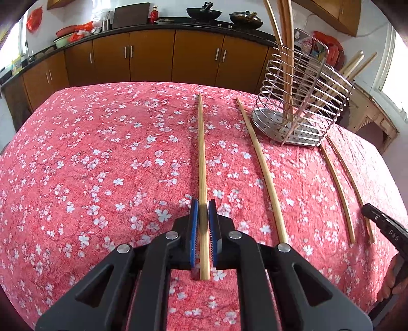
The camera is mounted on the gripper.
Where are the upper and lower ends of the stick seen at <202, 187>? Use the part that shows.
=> <200, 93> and <205, 280>
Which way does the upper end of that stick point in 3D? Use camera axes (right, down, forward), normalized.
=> (-0.03, -0.77, 0.64)
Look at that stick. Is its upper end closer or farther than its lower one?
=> Farther.
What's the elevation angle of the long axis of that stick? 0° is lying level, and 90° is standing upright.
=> 1 deg.
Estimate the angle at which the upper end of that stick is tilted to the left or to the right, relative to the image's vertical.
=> 2 deg to the left.
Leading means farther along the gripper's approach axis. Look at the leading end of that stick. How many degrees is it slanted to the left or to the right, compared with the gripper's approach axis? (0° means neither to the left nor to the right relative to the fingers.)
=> 2 deg to the left.
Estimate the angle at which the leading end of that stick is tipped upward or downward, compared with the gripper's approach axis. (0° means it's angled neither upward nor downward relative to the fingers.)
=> 35 deg upward.
